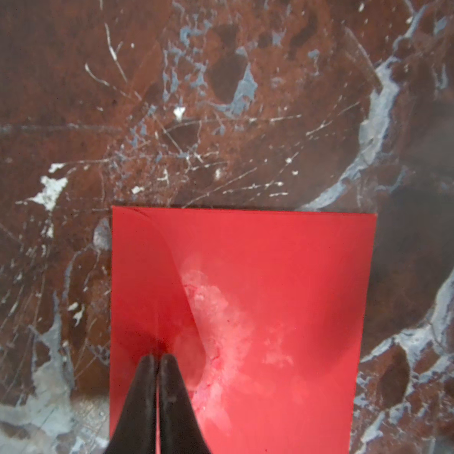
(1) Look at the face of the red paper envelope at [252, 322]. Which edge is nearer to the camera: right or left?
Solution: left
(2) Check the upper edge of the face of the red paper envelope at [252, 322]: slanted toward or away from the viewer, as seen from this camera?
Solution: toward
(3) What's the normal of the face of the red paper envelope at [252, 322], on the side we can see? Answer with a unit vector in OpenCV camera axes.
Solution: [0.43, 0.11, -0.90]
